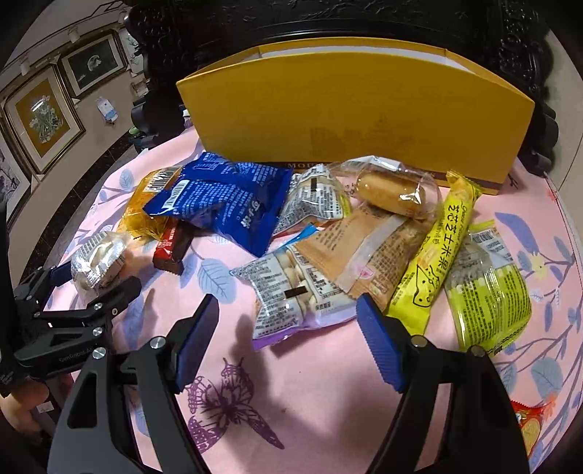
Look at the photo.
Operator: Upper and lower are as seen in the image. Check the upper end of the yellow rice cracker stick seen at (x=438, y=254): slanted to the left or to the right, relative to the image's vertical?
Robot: Right.
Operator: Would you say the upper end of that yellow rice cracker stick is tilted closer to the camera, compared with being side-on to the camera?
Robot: No.
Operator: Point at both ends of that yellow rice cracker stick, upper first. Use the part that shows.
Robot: (x=467, y=176) and (x=397, y=326)
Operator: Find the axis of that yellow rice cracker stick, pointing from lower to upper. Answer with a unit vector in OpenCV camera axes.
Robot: (0.65, -0.72, 0.24)
